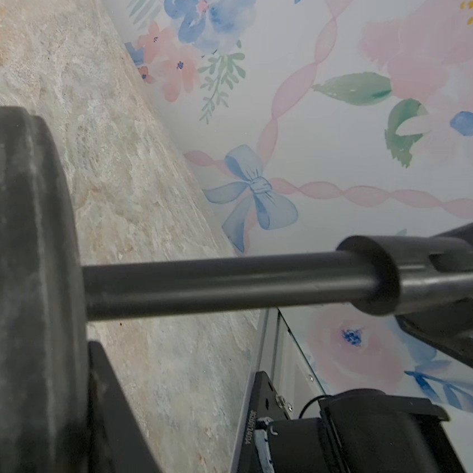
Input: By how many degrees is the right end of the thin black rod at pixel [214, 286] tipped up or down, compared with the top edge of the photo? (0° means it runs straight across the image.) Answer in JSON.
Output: {"direction": "up", "degrees": 5}
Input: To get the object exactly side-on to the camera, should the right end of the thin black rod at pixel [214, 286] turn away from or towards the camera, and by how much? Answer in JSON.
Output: {"turn": "towards", "degrees": 29}
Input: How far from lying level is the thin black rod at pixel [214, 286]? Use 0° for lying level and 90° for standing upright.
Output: 41 deg
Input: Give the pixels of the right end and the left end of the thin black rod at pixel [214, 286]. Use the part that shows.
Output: [378, 273] and [84, 296]
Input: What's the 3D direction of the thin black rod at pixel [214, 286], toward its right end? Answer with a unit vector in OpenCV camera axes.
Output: [0.86, -0.10, 0.51]
